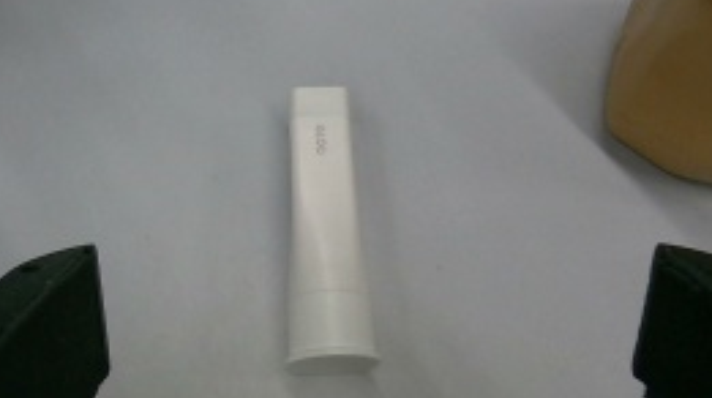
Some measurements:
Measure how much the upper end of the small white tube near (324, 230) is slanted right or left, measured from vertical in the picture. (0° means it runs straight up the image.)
3° left
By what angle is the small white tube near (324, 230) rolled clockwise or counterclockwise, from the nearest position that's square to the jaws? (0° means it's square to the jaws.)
4° counterclockwise
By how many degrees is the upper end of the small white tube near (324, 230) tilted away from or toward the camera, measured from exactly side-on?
25° away
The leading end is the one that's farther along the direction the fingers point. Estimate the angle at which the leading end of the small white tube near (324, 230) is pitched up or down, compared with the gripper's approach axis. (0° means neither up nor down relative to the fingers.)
48° up
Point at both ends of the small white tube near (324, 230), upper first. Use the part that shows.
(316, 87) and (333, 373)
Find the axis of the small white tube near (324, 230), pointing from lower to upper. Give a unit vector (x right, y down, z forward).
[-0.08, -0.89, 0.44]
